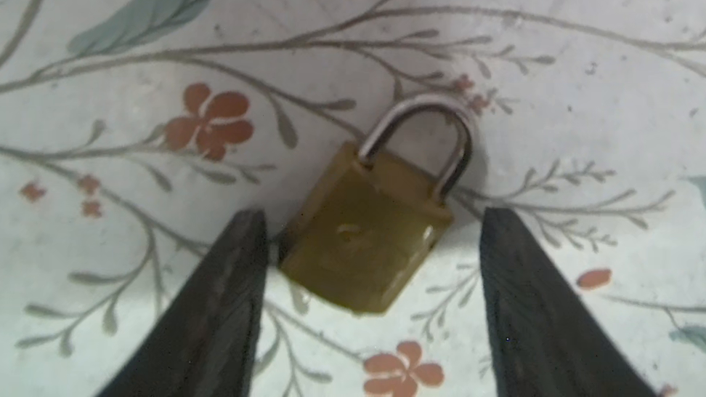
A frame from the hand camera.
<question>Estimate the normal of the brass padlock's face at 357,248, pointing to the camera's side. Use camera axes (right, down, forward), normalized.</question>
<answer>x=0.06, y=0.65, z=-0.76</answer>
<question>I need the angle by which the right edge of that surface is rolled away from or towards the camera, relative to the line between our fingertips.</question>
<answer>5° away.</answer>
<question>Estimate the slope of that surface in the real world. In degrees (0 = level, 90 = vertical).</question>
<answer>1°.</answer>
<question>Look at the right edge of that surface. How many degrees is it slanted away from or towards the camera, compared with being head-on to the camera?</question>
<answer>6° away.</answer>
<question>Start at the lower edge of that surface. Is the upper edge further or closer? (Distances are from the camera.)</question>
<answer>Closer.</answer>
